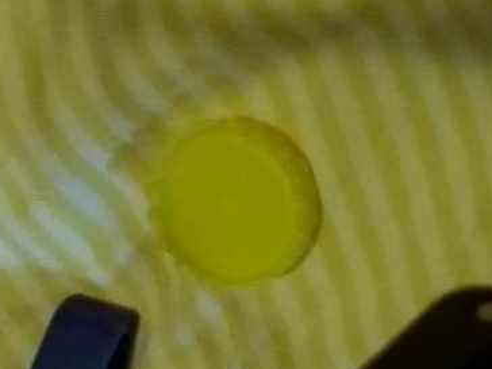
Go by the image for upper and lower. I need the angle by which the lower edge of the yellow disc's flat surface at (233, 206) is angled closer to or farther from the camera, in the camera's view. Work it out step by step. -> Normal (right, down, forward): (-0.51, 0.27, -0.82)
Result: farther by 19°
